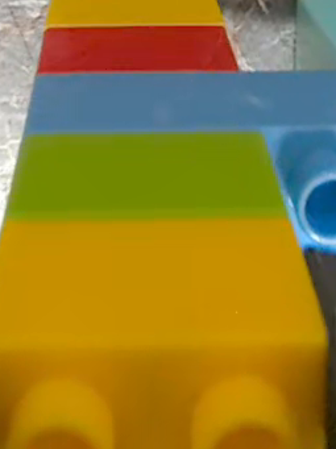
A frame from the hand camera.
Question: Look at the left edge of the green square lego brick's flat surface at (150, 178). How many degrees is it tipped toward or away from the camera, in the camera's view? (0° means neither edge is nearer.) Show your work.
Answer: Normal (right, down, forward): [0.02, -0.86, -0.51]
Result: Toward by 2°.

